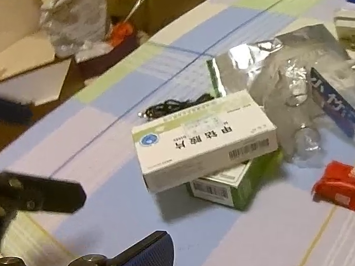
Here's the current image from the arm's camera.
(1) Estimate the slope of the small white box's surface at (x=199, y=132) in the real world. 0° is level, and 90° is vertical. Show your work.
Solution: Normal (right, down, forward): x=-0.23, y=-0.78, z=-0.59
Up: x=-0.23, y=-0.76, z=-0.60
Result: 1 degree.
